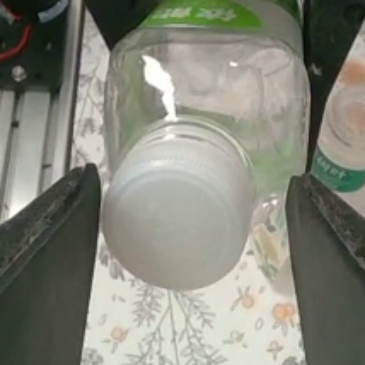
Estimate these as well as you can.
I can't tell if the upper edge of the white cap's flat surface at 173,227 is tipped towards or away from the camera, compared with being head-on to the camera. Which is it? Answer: Towards
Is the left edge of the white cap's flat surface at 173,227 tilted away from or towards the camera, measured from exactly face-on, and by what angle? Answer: Away by 8 degrees
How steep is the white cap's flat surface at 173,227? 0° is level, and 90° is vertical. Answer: 55 degrees
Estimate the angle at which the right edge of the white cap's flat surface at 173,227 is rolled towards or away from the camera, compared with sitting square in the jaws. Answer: Towards by 4 degrees
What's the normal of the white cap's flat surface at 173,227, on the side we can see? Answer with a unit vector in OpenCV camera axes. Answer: [-0.10, 0.47, -0.88]
